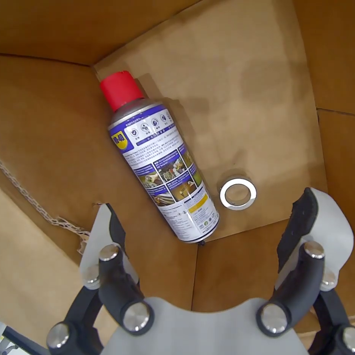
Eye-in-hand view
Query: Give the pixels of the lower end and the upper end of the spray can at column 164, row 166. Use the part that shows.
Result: column 208, row 240 and column 111, row 74
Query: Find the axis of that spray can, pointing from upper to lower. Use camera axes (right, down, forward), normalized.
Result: (0.47, 0.84, 0.27)
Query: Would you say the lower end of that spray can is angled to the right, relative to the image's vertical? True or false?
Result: true
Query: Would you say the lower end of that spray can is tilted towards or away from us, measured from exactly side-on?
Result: away
